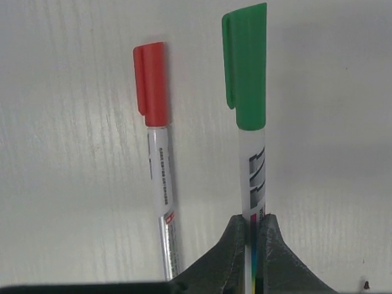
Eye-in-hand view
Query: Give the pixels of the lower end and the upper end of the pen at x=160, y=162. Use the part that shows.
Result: x=173, y=278 and x=147, y=42
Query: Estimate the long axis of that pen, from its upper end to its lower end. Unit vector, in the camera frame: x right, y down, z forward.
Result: x=0.07, y=0.98, z=0.17
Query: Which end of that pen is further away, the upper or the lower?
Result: The lower end
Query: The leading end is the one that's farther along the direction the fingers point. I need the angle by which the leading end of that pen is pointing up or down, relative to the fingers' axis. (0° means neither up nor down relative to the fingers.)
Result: Up by 56°
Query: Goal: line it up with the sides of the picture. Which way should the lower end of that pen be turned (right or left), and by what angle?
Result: Turn it left by 6°
